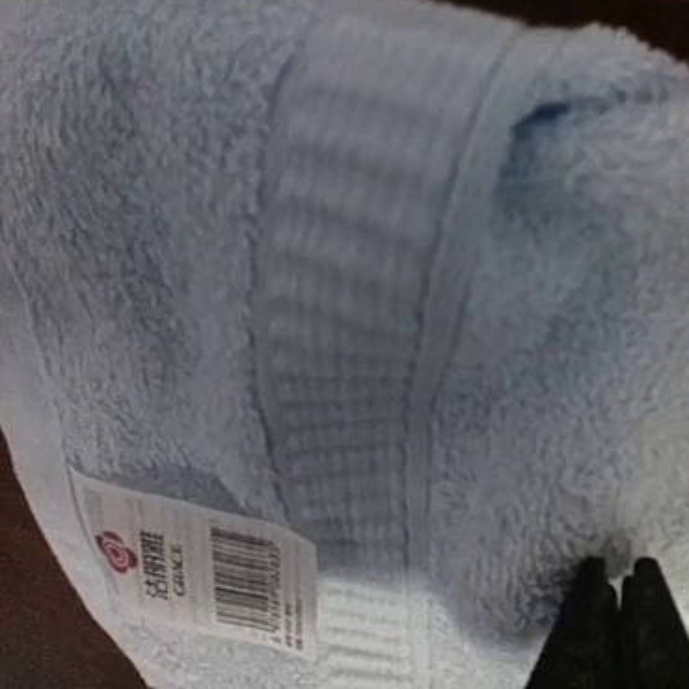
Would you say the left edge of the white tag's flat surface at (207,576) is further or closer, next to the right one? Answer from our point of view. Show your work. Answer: Normal (right, down, forward): [-0.13, 0.30, -0.94]
Result: further
